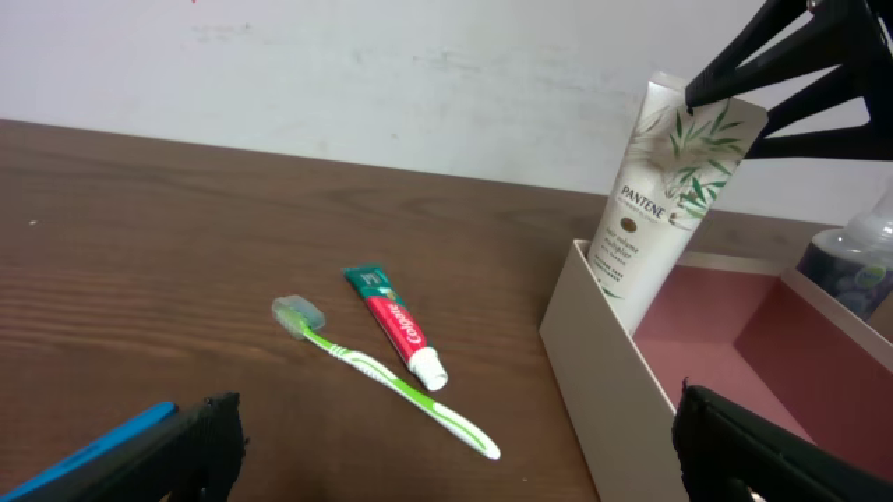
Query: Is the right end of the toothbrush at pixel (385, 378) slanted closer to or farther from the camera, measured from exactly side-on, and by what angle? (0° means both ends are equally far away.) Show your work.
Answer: Ends: right (501, 453); left (272, 304)
Axis, left to right (right, down, forward): x=0.83, y=0.41, z=-0.37
Result: Closer to the camera by 22 degrees.
